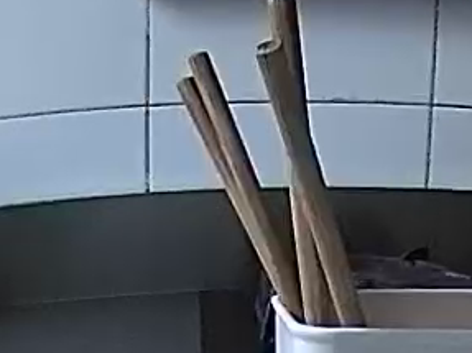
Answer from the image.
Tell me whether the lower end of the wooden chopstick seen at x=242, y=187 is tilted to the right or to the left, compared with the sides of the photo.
right
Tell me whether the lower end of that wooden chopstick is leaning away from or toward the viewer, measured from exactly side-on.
toward
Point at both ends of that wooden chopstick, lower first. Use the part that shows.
x=299, y=319 and x=186, y=57
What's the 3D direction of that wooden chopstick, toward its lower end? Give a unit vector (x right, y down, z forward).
[0.38, 0.91, -0.18]
